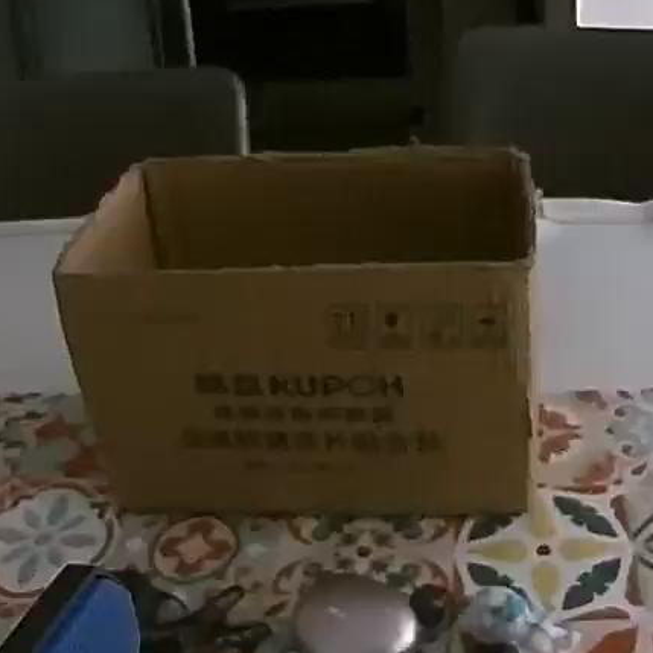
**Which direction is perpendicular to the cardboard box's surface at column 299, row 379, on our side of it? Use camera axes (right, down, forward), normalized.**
x=-0.12, y=0.54, z=-0.83

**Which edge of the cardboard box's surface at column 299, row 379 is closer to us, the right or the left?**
right

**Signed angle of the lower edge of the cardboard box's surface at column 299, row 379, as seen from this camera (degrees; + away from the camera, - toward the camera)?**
36

